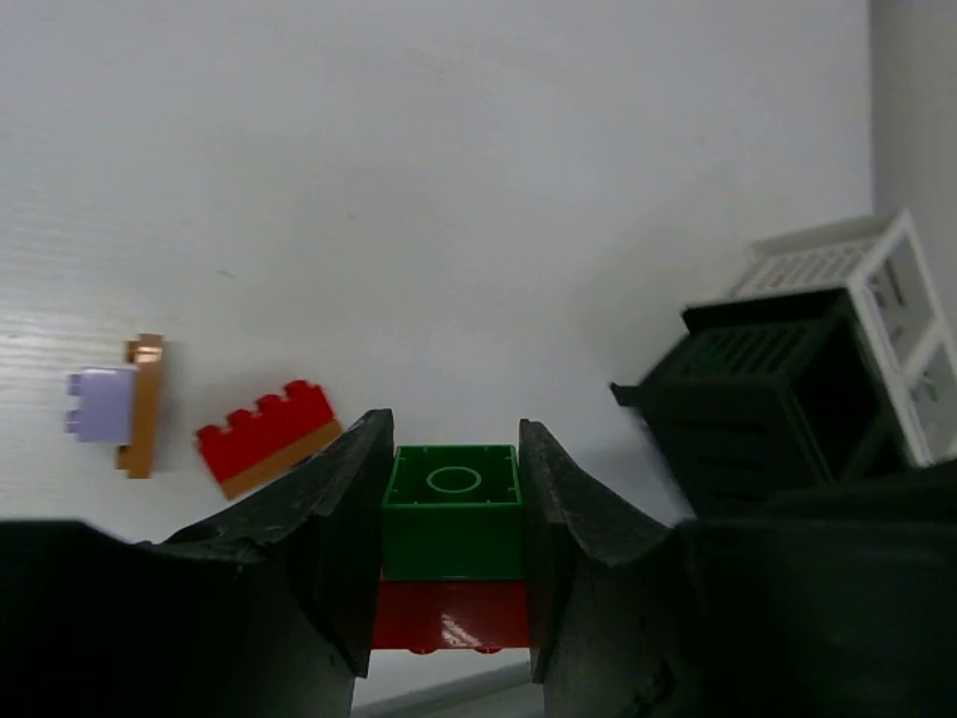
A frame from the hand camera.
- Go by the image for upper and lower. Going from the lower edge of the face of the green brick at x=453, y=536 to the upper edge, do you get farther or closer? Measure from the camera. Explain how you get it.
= Normal (right, down, forward): x=0.03, y=0.33, z=-0.94
Result: closer
